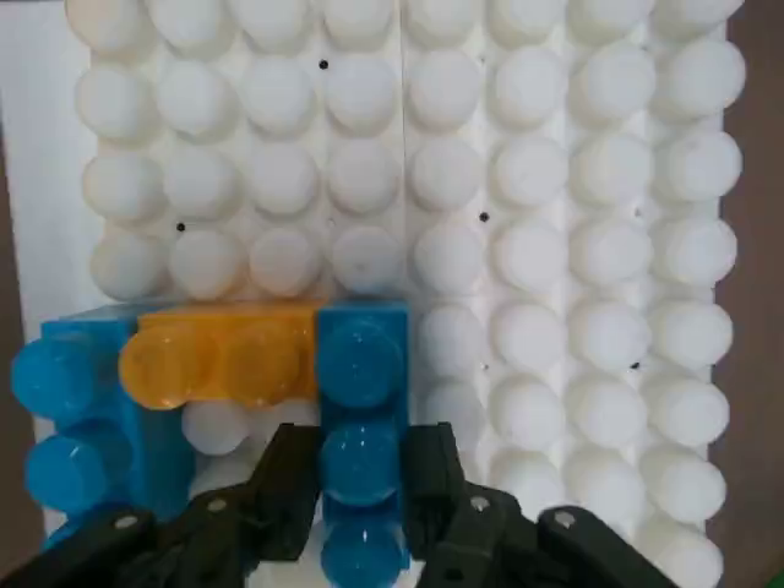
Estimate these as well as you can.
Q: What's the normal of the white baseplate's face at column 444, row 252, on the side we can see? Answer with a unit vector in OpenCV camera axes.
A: (-0.03, 0.09, -1.00)
